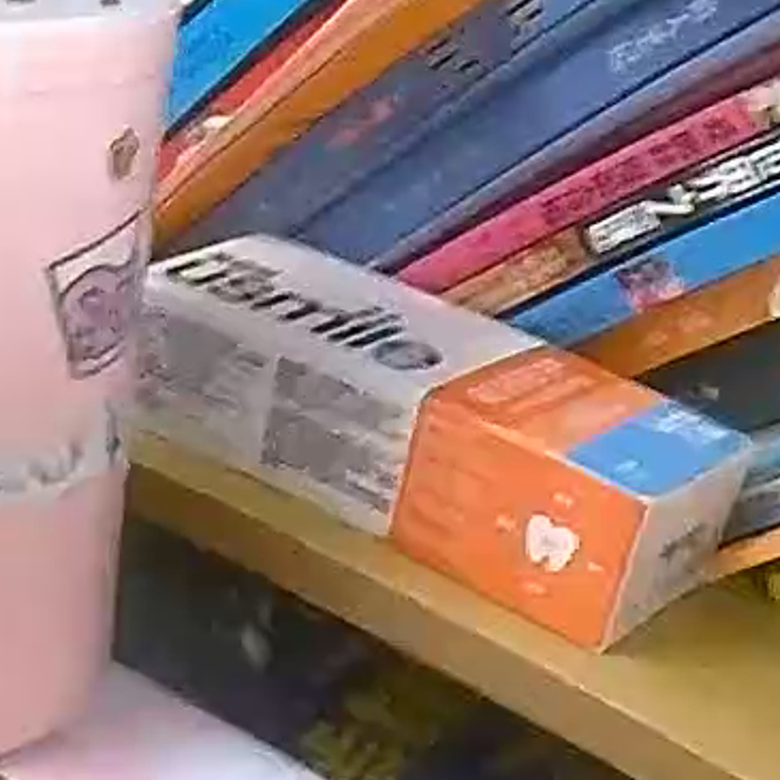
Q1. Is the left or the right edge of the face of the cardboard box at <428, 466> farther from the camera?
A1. Left.

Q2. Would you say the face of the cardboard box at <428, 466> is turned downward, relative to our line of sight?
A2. Yes.

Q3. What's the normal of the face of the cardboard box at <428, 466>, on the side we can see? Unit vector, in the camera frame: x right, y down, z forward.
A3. x=-0.55, y=0.13, z=-0.83

